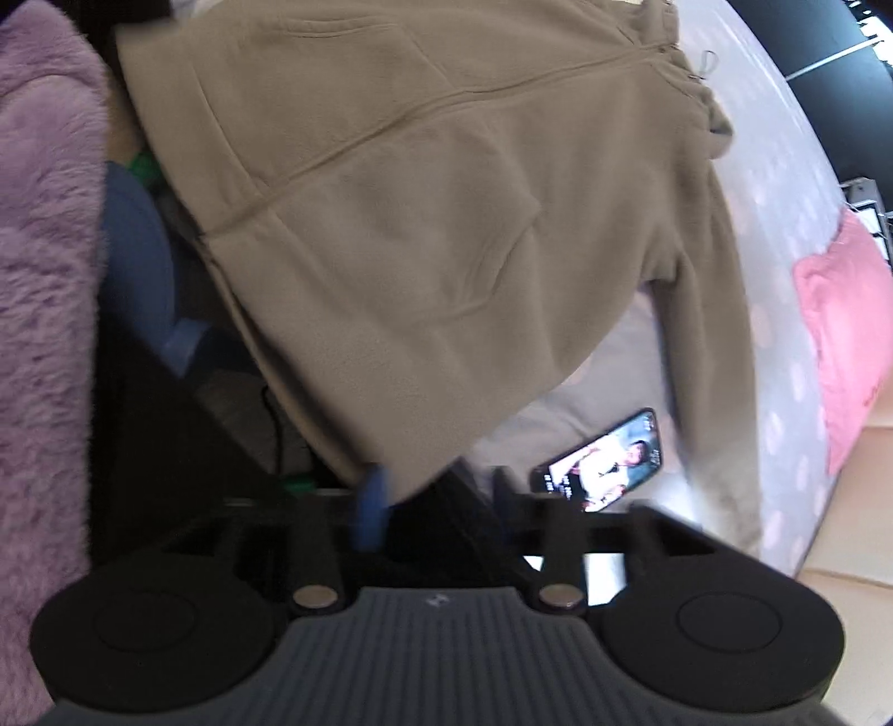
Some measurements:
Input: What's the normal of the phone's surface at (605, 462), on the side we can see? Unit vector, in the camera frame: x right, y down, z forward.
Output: x=0.33, y=0.01, z=-0.94
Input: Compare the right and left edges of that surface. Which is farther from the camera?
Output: right
